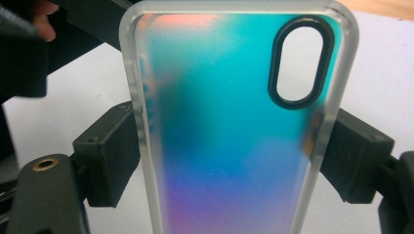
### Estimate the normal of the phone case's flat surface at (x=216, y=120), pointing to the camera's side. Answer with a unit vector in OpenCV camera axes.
[-0.07, 0.46, -0.88]

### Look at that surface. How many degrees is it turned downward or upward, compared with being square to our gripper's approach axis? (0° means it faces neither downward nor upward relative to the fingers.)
downward by 10°

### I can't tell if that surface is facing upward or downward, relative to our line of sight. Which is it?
downward

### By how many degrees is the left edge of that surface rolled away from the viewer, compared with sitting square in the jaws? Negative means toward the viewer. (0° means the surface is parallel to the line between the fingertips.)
4

